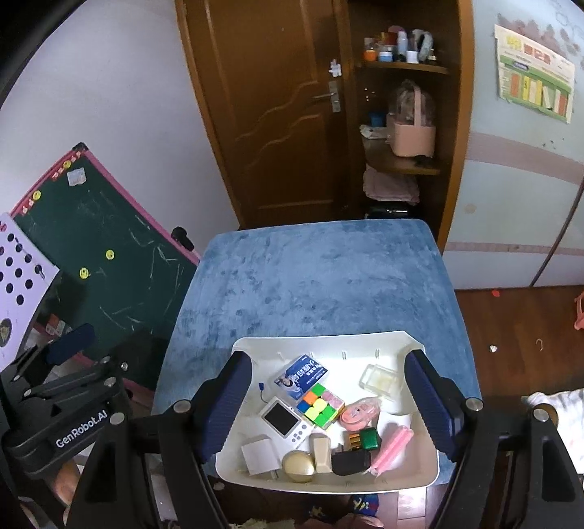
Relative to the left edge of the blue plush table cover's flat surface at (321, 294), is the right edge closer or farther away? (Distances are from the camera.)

closer

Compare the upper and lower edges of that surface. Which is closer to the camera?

lower

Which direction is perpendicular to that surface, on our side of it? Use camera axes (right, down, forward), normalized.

[-0.21, -0.69, -0.69]

